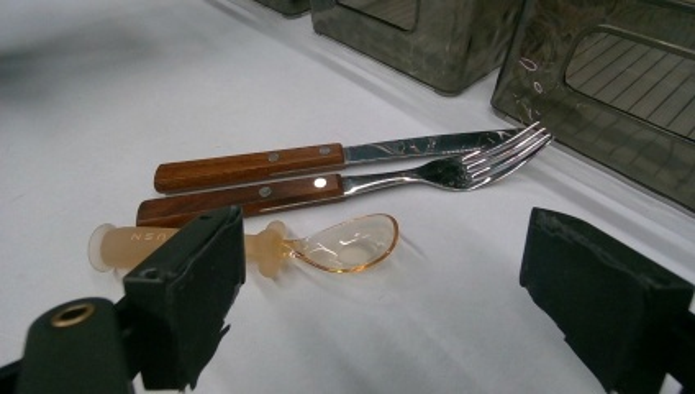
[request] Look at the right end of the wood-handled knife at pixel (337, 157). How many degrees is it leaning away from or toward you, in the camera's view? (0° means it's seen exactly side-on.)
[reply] away from me by 7°
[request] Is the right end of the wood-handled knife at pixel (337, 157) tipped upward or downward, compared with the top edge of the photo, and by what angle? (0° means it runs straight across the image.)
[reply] upward by 7°
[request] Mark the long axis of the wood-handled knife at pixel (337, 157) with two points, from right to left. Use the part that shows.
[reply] (519, 135) and (153, 181)
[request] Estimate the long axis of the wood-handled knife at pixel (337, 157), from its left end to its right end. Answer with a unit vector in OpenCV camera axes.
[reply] (0.99, -0.14, 0.10)
